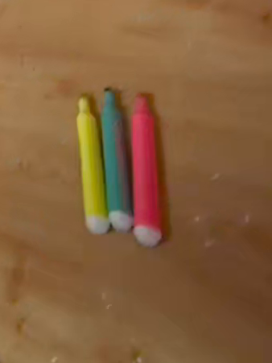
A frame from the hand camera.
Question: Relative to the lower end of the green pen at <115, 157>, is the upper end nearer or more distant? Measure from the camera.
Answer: more distant

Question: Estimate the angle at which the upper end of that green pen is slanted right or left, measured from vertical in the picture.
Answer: left by 4°

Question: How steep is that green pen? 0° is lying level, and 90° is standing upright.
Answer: 1°

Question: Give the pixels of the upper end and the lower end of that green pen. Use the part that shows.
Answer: <110, 88> and <121, 231>

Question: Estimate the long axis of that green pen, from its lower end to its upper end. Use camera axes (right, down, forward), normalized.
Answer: [0.01, -0.81, 0.59]

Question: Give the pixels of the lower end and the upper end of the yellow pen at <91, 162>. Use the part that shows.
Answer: <97, 234> and <84, 95>

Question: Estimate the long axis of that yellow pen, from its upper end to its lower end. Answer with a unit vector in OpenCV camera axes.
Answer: [0.03, 0.81, -0.58]

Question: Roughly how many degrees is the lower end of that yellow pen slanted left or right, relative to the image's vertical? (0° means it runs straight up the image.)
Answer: right by 5°

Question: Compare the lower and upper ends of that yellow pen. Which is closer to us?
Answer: lower

